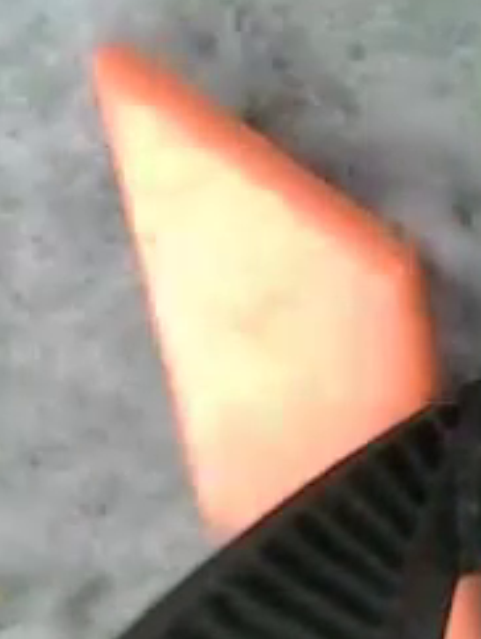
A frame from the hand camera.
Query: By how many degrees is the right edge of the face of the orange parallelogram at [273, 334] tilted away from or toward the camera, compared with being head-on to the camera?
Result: 19° toward
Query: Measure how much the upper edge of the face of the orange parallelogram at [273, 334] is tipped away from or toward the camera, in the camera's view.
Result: 19° toward
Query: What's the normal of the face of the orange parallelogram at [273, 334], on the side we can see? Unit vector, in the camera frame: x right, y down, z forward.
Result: (-0.33, 0.31, -0.89)
